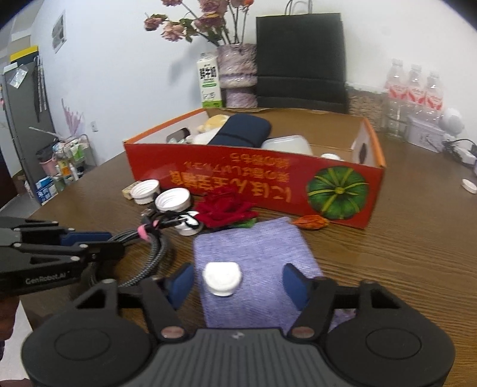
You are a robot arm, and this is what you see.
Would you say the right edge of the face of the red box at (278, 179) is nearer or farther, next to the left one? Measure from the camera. Nearer.
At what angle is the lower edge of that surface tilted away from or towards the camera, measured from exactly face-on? 30° away.
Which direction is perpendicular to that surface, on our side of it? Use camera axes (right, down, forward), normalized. x=-0.42, y=0.53, z=-0.74
